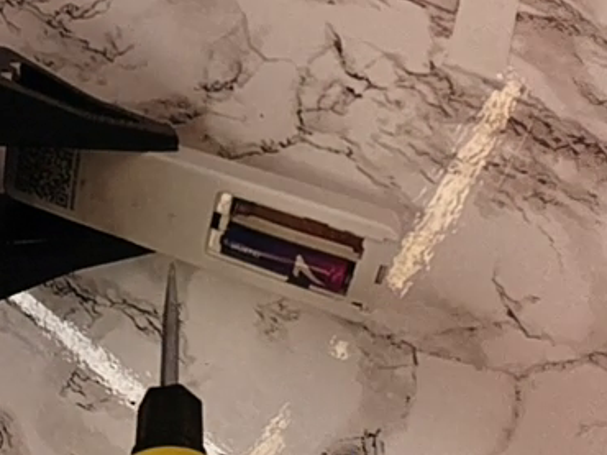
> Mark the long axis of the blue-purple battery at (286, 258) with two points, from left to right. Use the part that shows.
(222, 235) and (349, 281)
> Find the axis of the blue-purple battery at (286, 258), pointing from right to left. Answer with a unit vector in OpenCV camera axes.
x=-0.94, y=-0.32, z=0.09
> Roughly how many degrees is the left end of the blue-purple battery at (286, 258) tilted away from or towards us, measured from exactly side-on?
6 degrees away from us.
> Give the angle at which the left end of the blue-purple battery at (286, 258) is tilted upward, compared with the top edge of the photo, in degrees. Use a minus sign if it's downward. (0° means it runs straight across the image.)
20
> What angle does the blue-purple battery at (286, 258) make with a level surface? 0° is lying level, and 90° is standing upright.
3 degrees.
